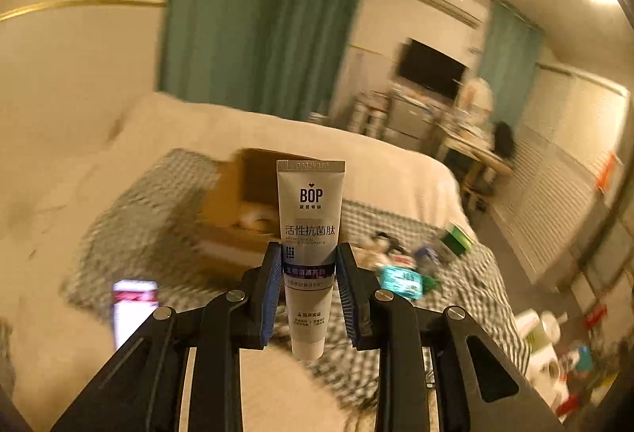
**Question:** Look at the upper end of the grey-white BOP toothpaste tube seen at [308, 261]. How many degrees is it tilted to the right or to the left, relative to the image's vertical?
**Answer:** To the right by 1 degree.

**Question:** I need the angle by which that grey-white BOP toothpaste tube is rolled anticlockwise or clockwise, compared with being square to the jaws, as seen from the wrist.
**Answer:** 0 degrees.

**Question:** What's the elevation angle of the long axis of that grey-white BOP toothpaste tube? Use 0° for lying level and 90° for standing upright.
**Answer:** 62 degrees.

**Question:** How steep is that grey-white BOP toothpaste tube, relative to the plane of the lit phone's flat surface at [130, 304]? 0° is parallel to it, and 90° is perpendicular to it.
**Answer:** 69 degrees.

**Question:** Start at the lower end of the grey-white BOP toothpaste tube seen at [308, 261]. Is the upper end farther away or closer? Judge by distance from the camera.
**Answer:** Closer.

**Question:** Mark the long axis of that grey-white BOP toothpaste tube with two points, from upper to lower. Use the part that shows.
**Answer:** [310, 159] and [306, 361]

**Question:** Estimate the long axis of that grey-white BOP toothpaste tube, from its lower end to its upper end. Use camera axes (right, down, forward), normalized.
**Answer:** x=0.03, y=-0.94, z=-0.35

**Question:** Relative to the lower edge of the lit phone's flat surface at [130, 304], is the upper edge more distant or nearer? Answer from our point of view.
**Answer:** More distant.

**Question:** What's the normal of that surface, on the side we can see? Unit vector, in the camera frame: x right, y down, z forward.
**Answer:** x=0.28, y=-0.77, z=-0.57

